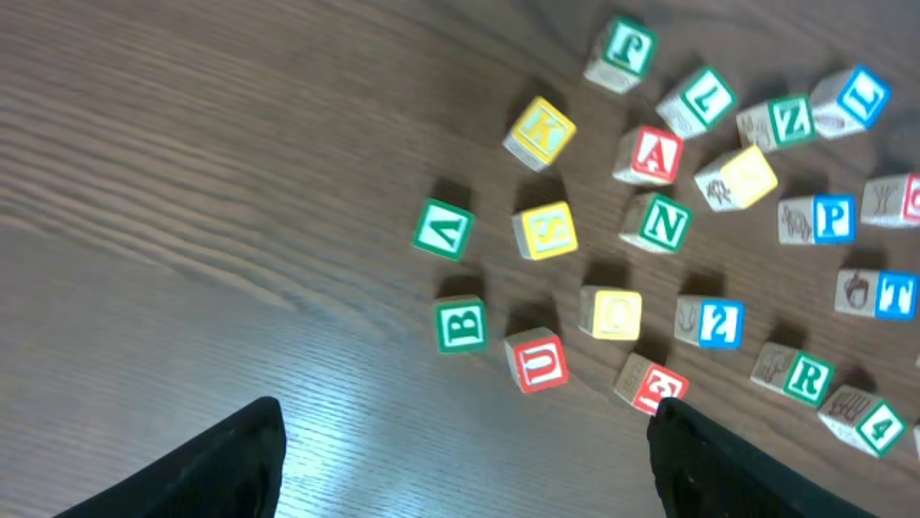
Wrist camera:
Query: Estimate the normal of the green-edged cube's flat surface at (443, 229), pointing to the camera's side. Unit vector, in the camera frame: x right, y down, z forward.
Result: (0.09, 0.03, -1.00)
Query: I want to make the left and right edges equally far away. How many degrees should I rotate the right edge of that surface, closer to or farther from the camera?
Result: Turn it 3 degrees closer to the camera.
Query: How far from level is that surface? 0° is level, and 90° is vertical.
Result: 0 degrees.
